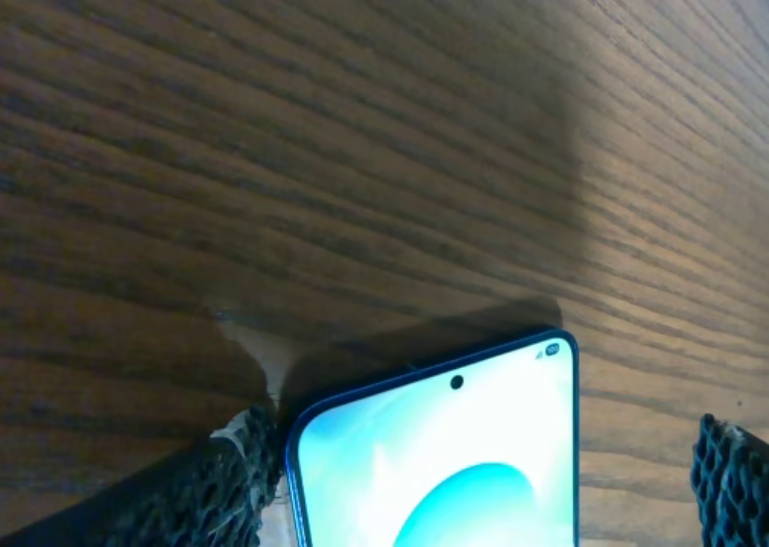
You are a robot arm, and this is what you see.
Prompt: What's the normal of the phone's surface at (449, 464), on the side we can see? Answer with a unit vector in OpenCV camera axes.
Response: (0.39, 0.13, -0.91)

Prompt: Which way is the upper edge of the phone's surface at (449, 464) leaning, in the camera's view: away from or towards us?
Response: Towards.

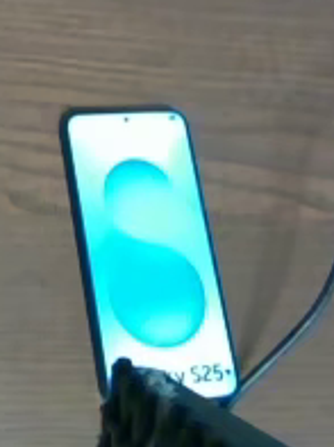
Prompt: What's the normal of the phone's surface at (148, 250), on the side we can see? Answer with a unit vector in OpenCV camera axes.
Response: (0.54, -0.17, -0.83)

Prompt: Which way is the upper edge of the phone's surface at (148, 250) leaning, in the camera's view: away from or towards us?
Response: Away.

